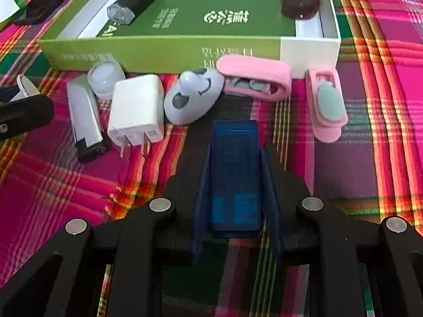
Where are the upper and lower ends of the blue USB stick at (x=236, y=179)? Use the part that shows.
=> (x=234, y=120) and (x=237, y=237)
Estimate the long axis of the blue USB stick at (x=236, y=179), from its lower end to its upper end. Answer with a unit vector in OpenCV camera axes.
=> [0.01, -0.94, 0.33]
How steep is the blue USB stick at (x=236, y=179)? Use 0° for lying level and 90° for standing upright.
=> 8°.
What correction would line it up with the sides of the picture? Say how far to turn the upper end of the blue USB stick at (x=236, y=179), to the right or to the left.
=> Turn it 2° right.
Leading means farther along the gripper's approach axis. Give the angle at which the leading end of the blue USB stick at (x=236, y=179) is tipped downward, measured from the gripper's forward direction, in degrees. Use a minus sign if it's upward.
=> -40
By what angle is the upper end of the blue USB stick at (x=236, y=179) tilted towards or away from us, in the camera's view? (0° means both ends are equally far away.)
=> 16° away.
